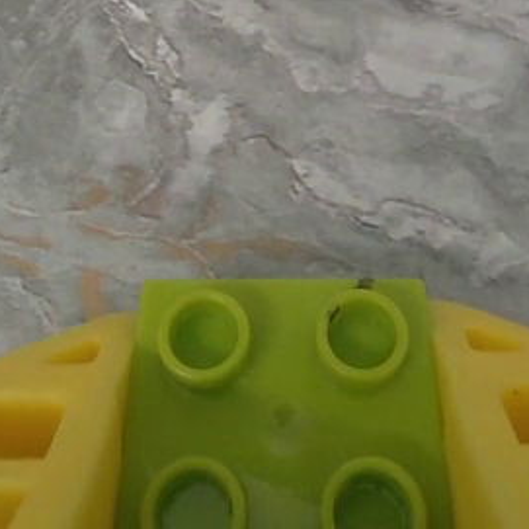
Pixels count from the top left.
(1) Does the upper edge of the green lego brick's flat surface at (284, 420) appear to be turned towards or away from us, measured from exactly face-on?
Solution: Away from us
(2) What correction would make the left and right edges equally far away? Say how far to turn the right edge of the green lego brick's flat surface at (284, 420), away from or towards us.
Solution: Turn it 1° away from us
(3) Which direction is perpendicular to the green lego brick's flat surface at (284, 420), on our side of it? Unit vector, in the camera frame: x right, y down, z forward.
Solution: (-0.04, -0.34, -0.94)
